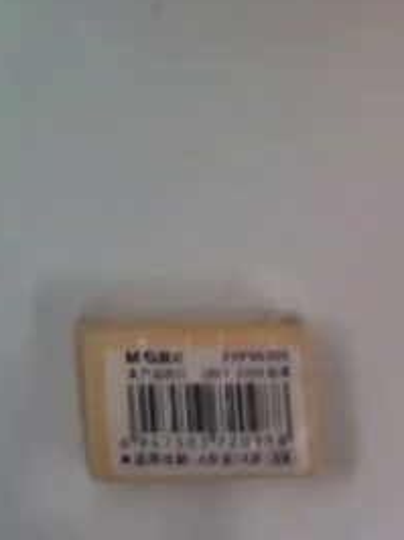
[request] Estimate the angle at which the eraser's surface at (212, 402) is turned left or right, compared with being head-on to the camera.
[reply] right by 11 degrees
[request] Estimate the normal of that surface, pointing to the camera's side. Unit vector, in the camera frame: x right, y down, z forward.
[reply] [0.18, 0.02, -0.98]
